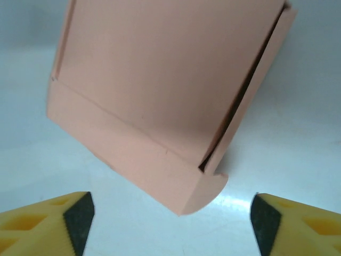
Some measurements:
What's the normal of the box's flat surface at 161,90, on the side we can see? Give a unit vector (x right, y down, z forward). (-0.42, 0.13, -0.90)
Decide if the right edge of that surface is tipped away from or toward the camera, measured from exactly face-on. Toward
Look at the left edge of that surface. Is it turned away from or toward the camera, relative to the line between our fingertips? Away
